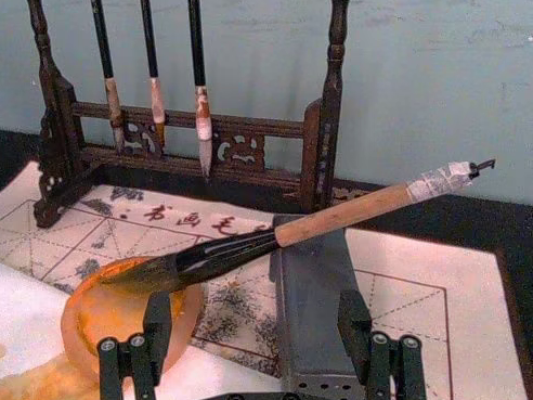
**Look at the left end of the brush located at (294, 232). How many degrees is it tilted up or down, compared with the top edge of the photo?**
down by 19°

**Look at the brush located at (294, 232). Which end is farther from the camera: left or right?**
left

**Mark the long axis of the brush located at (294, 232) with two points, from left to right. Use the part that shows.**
(105, 295) and (495, 163)

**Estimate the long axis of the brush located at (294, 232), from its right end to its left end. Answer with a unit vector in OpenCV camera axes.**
(-0.88, 0.34, 0.33)

